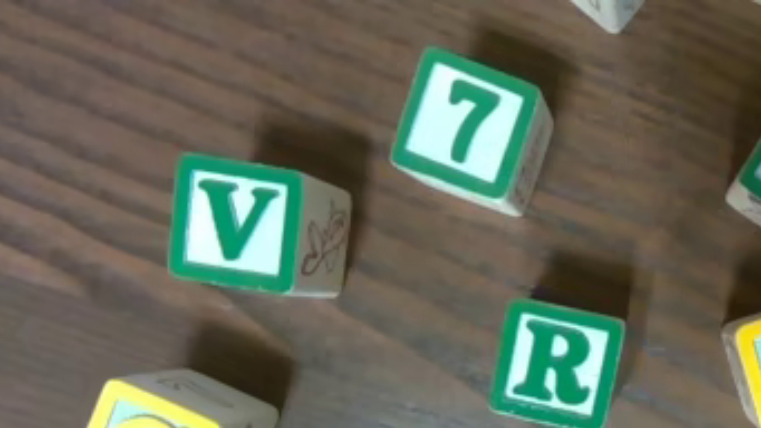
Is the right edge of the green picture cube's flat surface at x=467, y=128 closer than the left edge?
Yes.
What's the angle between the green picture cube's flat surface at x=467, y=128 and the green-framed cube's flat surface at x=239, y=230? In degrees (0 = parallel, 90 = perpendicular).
0 degrees.
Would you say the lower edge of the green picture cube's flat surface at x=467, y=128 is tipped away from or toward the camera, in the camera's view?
Toward.
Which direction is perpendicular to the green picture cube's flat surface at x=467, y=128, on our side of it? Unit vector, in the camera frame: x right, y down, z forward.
x=-0.31, y=-0.13, z=-0.94
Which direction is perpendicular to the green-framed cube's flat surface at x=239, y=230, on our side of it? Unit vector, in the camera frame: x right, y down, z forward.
x=-0.31, y=-0.13, z=-0.94
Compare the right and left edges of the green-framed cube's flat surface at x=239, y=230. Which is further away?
Left.
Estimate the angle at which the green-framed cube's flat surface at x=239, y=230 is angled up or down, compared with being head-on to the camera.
Up by 6 degrees.
